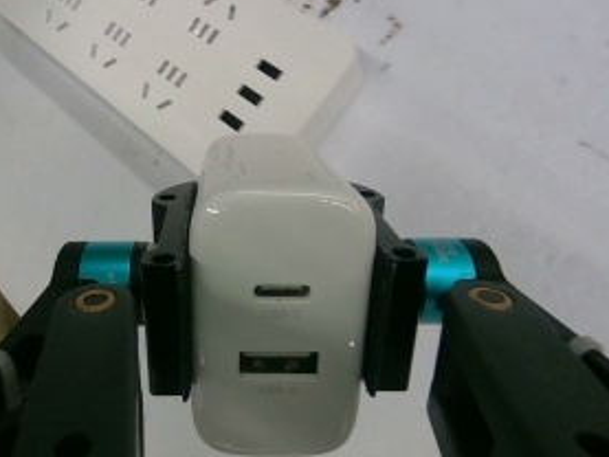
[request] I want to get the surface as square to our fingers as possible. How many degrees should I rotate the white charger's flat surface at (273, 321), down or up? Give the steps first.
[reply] Normal (right, down, forward): (0.16, 0.33, -0.93)
Fingers: (-0.18, -0.38, 0.91)
Result: Turn it 3 degrees down
